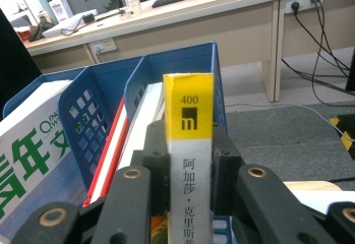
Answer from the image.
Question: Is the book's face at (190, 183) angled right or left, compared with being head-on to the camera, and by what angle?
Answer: right by 7°

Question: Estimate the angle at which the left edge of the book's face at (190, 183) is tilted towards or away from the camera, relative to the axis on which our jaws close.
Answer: away by 1°

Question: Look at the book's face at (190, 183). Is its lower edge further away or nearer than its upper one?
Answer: further away

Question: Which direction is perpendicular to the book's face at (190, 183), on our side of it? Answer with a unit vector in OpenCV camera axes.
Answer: x=0.06, y=0.18, z=-0.98

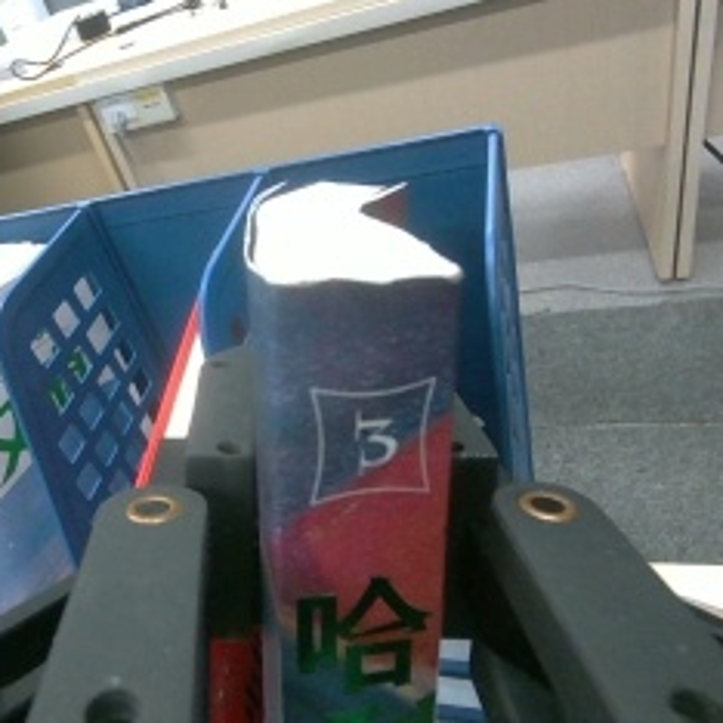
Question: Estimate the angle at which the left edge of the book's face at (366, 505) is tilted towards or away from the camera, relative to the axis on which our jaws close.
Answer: towards by 3°

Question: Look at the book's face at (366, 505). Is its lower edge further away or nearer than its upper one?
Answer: further away

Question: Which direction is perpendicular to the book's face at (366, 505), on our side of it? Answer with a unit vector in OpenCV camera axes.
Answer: x=0.21, y=0.30, z=-0.93

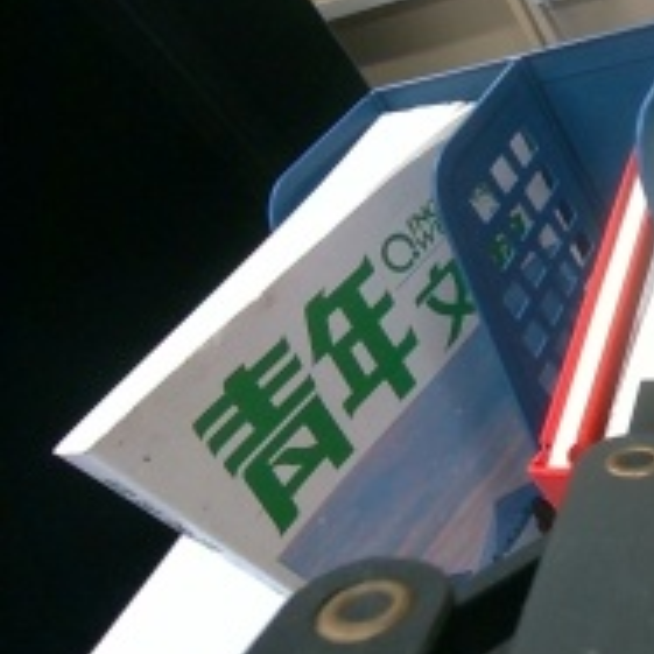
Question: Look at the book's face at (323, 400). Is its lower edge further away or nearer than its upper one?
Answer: further away

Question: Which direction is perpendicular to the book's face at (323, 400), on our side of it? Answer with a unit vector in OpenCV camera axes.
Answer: x=0.46, y=0.07, z=-0.88

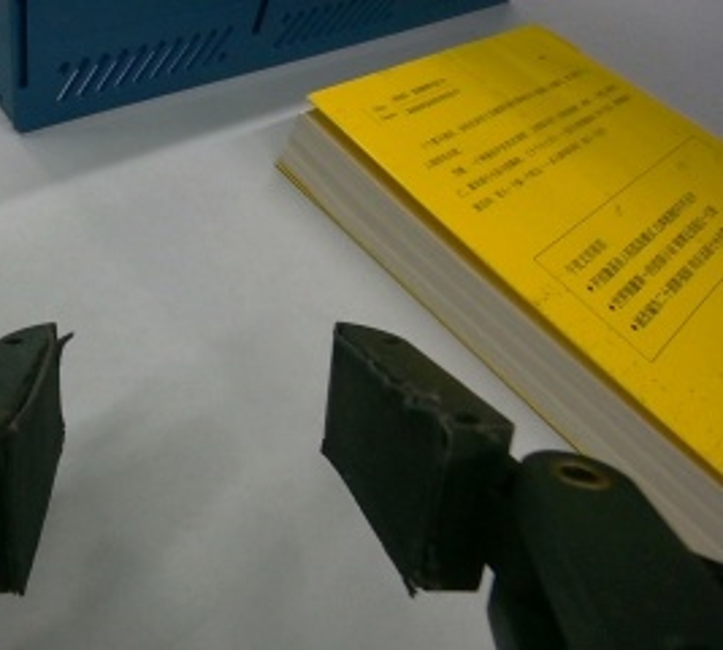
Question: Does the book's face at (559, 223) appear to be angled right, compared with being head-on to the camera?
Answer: yes

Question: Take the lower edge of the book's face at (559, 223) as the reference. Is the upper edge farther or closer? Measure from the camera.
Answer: farther

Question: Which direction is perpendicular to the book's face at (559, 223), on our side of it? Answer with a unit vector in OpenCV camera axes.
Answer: x=0.46, y=-0.54, z=-0.70

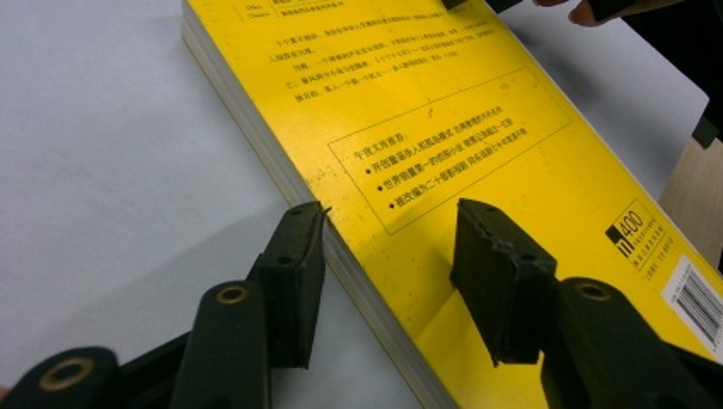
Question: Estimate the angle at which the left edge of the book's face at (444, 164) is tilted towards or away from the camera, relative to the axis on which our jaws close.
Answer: towards by 22°

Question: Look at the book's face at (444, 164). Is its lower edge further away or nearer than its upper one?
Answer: nearer

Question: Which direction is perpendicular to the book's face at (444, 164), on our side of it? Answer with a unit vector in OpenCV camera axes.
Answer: x=0.37, y=-0.43, z=-0.82

